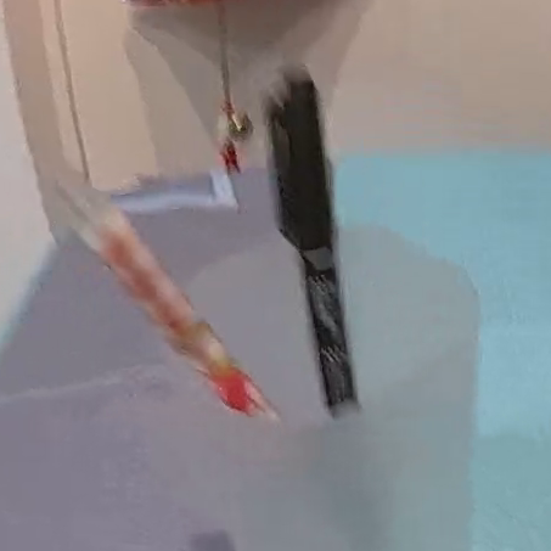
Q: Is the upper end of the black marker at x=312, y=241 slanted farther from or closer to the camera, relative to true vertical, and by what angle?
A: 20 deg farther
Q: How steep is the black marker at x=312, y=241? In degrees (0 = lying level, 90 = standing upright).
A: 70 deg
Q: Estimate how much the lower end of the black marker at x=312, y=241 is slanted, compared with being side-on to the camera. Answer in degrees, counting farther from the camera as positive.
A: 9
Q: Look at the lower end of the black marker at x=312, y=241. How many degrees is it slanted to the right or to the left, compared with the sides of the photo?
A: 10 deg right
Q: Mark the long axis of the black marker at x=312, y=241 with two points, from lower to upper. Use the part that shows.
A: x=345, y=409 and x=288, y=74
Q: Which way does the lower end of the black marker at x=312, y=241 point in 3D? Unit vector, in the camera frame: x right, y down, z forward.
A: [0.21, 0.96, 0.19]
